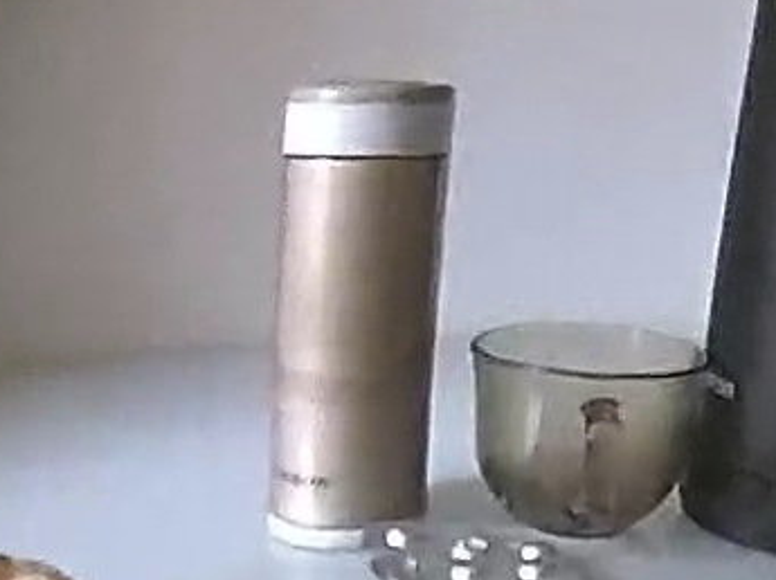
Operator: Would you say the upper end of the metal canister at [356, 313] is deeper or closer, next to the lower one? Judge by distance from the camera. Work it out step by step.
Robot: Ends: upper [373, 81]; lower [348, 547]
Axis, lower to upper (right, down, forward): x=0.03, y=-0.99, z=-0.17
Result: closer
